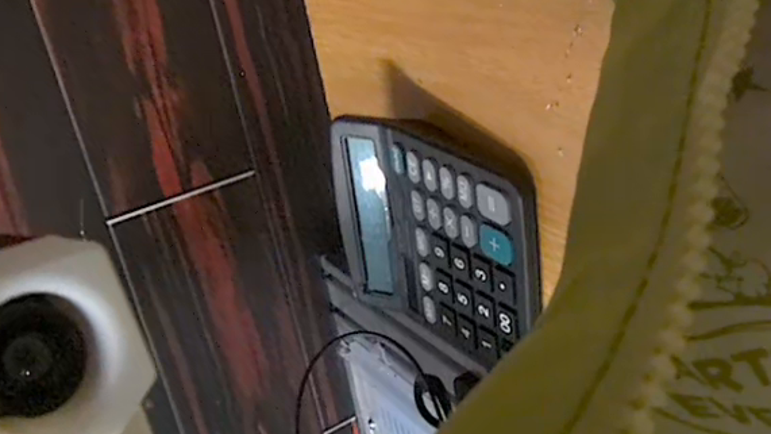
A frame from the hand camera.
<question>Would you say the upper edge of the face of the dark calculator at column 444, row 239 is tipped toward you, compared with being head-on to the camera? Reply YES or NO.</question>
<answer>YES</answer>
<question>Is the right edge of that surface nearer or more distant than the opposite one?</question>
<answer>Nearer</answer>
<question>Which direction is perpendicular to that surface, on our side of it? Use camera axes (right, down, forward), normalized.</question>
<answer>x=-0.77, y=0.37, z=-0.51</answer>
